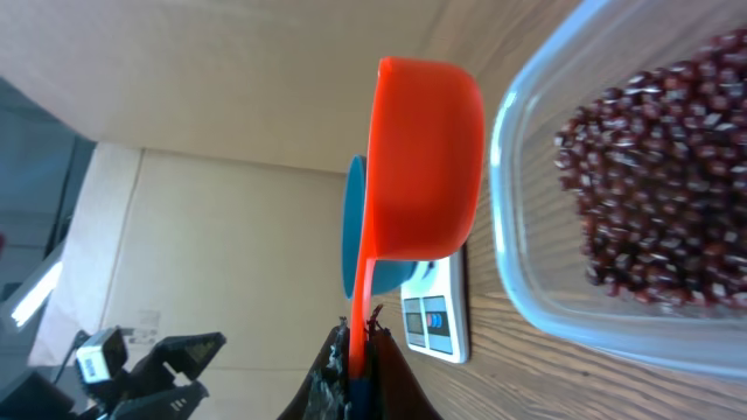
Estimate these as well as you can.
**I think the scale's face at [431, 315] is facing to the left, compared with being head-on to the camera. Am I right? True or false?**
true

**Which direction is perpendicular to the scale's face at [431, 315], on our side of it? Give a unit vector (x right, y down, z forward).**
x=-0.97, y=0.03, z=-0.24

